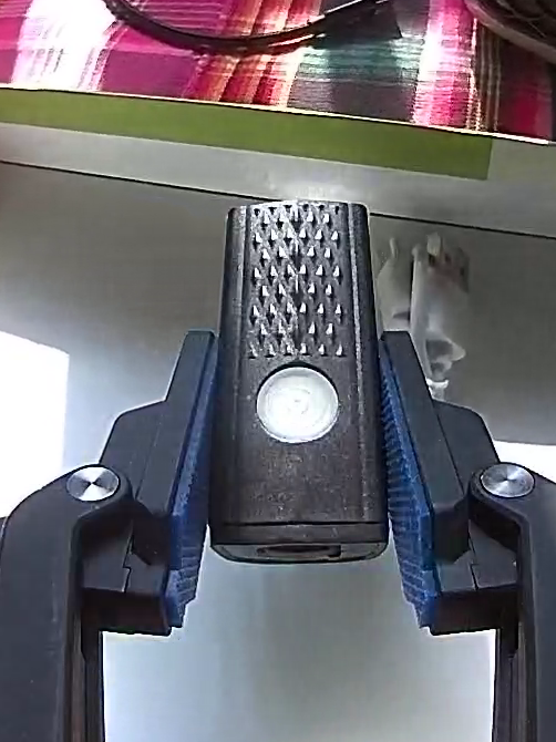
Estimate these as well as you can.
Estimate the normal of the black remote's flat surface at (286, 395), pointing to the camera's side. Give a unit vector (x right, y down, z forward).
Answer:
(-0.11, -0.32, -0.94)
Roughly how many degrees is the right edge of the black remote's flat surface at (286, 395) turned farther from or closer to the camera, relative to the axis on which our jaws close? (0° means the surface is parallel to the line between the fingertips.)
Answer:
Closer by 6°
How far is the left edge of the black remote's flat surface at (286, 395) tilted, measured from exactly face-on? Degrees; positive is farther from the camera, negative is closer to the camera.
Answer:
6
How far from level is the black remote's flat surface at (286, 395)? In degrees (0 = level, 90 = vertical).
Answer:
3°
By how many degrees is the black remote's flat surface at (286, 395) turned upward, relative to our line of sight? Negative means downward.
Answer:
17
